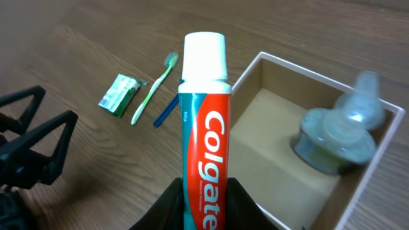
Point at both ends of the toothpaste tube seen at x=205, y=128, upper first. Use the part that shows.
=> x=205, y=32 and x=204, y=229
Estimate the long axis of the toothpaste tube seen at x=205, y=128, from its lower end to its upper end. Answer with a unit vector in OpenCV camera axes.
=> [0.01, -1.00, 0.01]
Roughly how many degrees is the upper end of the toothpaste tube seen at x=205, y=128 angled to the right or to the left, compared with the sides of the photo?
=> 0 deg
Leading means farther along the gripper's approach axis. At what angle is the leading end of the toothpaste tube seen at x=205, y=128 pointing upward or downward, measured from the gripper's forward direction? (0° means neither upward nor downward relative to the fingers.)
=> up by 65 deg
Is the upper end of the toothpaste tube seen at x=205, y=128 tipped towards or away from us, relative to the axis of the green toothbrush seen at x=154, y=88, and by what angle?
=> towards by 16 deg
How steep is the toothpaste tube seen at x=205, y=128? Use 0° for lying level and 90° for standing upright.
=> 24 deg
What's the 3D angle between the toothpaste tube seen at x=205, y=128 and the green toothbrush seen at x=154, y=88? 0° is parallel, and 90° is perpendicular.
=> 33 deg
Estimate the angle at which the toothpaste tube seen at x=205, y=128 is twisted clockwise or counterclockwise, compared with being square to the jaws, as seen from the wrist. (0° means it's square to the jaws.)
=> 0 deg
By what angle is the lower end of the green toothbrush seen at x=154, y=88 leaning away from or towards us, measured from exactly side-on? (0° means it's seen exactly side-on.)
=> towards by 15 deg
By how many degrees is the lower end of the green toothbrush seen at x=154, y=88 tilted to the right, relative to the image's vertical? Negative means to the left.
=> -34
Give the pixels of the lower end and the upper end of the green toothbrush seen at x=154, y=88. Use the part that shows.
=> x=130, y=123 and x=178, y=53
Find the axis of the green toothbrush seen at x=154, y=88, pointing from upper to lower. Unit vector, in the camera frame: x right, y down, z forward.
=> [-0.48, 0.84, -0.27]
